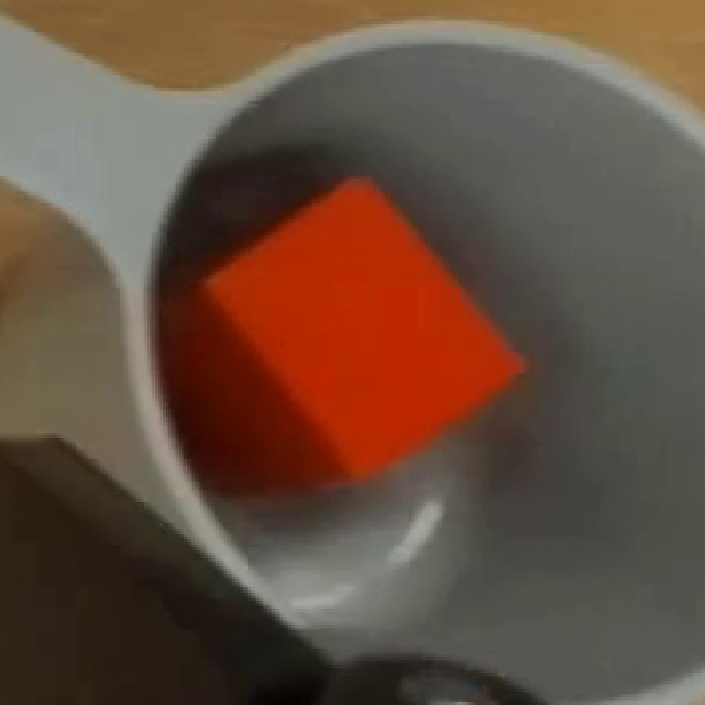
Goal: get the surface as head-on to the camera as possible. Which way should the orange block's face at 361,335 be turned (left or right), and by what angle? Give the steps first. Normal (right, down, forward): x=0.51, y=-0.16, z=-0.85
Result: turn it left by 31 degrees
